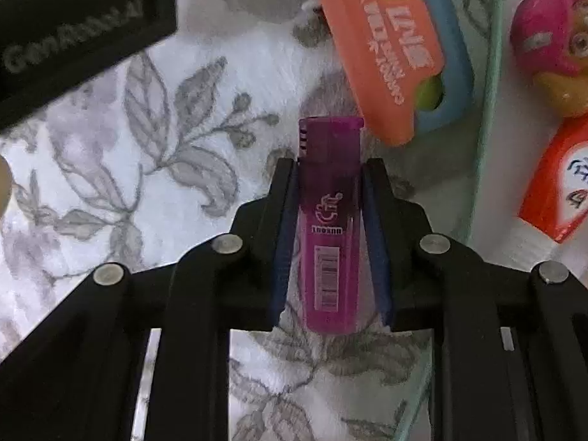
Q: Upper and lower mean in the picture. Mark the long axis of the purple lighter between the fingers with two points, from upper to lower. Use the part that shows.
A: <328, 117> and <329, 334>
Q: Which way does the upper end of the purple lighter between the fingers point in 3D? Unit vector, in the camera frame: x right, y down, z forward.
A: x=-0.02, y=-0.91, z=-0.40
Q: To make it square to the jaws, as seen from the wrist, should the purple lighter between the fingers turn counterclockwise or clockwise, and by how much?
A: turn it 1 deg clockwise
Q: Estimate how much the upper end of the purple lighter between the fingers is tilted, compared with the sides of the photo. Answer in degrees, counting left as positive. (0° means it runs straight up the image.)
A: 0
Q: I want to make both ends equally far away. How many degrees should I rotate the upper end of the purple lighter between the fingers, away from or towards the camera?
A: turn it 27 deg away from the camera
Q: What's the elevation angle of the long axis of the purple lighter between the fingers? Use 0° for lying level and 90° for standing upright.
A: 16 deg
